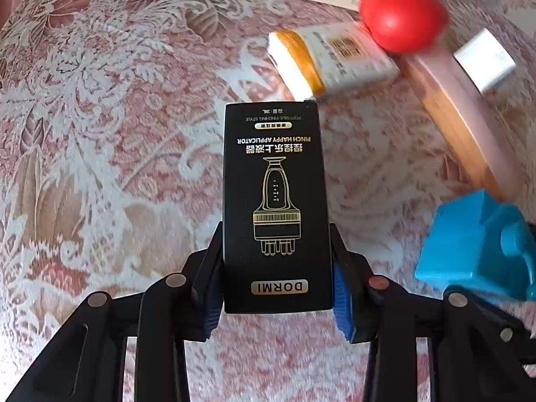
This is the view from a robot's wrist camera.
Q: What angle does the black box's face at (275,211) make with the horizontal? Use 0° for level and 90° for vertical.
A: 8°
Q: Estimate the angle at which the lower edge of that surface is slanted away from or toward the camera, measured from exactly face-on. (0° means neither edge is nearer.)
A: Toward by 8°
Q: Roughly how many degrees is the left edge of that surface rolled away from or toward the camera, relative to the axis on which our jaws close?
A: Toward by 1°
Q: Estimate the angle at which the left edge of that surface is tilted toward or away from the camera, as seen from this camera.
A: Toward by 1°
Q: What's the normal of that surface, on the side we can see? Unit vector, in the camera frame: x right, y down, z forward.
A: x=0.00, y=-0.17, z=-0.99
